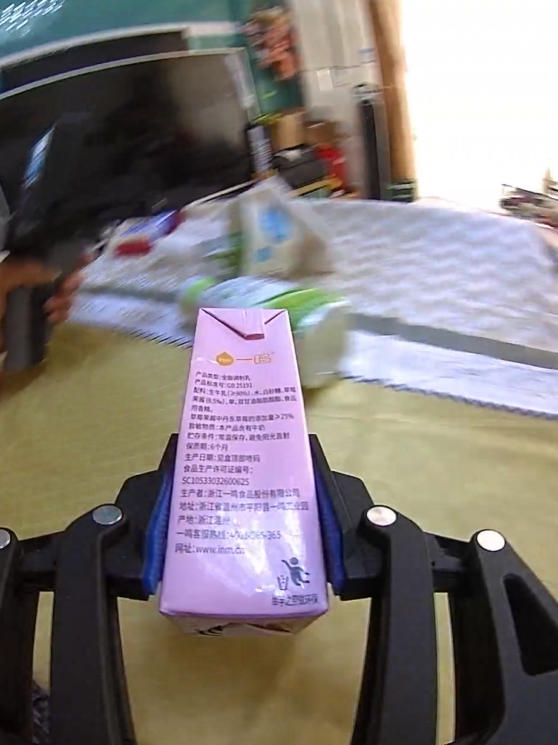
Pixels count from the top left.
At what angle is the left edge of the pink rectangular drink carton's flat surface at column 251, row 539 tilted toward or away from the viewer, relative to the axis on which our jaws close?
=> 1° away
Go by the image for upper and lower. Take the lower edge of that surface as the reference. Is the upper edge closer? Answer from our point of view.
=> no
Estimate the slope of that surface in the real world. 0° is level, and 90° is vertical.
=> 10°
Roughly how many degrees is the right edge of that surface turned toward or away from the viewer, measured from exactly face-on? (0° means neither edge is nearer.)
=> 1° away
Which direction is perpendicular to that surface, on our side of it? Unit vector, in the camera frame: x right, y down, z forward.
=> [0.06, -0.71, -0.70]
